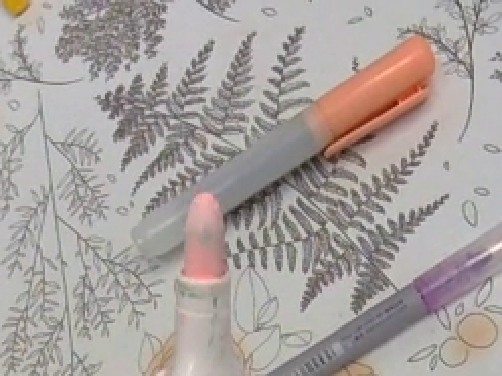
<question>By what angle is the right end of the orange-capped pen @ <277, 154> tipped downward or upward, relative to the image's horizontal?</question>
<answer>Up by 30°.</answer>
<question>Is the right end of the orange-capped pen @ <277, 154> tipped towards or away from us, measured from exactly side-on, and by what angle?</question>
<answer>Towards by 1°.</answer>
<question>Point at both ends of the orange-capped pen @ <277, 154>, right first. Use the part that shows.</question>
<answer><437, 61> and <133, 239></answer>
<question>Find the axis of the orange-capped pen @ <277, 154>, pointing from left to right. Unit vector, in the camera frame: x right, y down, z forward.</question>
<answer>[0.88, -0.48, -0.07]</answer>
